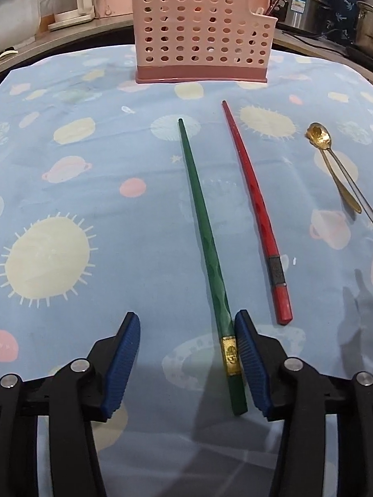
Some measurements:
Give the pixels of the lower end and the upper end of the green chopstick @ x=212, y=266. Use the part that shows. x=240, y=415 and x=179, y=119
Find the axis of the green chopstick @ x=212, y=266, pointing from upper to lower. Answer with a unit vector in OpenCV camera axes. (0.13, 0.84, -0.53)
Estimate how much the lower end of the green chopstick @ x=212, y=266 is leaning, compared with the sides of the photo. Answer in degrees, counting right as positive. 12
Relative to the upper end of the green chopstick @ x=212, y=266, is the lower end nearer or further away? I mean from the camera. Nearer.
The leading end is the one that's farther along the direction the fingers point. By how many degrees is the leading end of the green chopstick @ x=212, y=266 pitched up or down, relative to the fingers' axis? 43 degrees up.
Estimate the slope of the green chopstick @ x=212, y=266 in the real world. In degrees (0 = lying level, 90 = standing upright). 1 degree.
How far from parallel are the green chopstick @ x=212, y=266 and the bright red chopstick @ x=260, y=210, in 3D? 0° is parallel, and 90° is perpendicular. 5 degrees.
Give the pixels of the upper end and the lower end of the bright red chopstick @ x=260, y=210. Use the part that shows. x=223, y=100 and x=286, y=324
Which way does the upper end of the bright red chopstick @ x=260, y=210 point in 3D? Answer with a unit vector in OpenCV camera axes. (-0.04, -0.85, 0.53)
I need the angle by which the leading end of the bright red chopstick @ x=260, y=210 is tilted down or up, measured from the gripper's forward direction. 43 degrees up.
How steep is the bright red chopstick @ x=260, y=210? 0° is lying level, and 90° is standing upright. 1 degree.
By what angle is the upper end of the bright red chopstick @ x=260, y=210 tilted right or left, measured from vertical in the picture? 16 degrees left.
